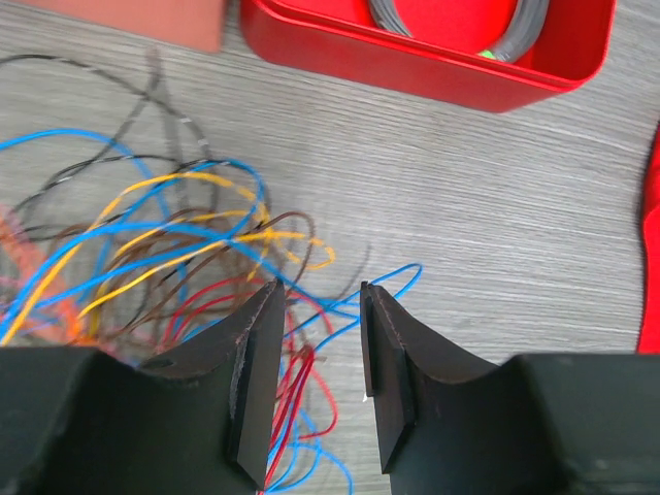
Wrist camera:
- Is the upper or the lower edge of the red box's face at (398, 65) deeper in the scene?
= Lower.
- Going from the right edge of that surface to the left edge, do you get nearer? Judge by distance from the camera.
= Nope.
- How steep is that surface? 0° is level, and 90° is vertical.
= 90°.
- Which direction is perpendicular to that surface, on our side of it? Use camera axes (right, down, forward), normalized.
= x=-0.12, y=0.99, z=0.06
